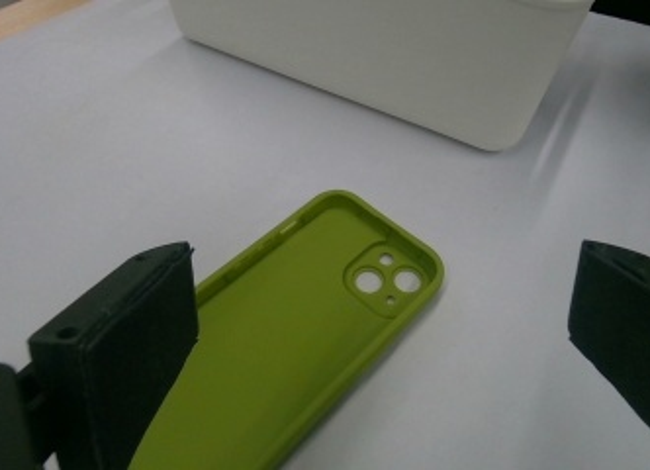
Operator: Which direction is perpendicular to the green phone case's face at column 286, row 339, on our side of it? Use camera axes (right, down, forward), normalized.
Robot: (-0.01, -0.60, -0.80)
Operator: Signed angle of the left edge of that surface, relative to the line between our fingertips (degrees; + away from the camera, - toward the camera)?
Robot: -1
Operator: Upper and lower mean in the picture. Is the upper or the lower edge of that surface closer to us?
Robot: lower
